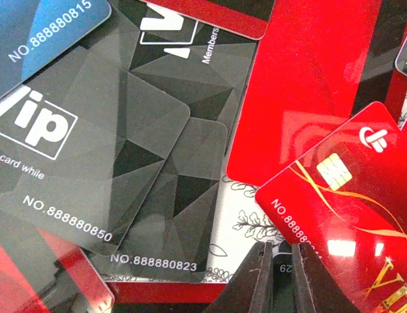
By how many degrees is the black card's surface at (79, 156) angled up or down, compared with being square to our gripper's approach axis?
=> 19 deg up
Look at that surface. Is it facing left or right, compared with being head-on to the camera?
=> left
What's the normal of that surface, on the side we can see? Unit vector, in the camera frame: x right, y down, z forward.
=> x=-0.11, y=0.10, z=-0.99
